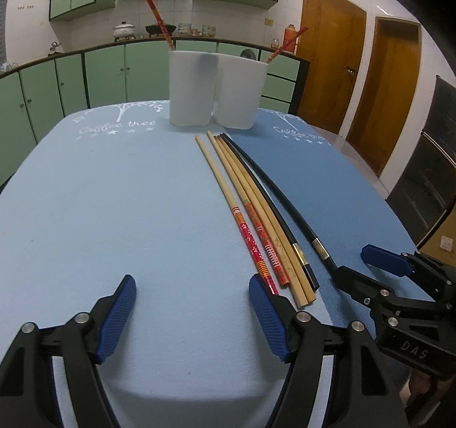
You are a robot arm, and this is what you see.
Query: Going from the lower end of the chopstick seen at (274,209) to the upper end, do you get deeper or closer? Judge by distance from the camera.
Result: Deeper
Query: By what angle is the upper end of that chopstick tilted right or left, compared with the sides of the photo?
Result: Left by 32°
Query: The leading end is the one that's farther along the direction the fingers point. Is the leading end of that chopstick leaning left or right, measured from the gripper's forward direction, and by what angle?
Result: Left by 14°
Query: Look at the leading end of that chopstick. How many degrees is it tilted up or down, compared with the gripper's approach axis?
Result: Up by 34°
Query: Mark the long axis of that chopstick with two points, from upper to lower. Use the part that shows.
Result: (221,135) and (317,289)
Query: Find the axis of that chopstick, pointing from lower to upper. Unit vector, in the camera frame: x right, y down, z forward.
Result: (-0.32, -0.71, 0.63)
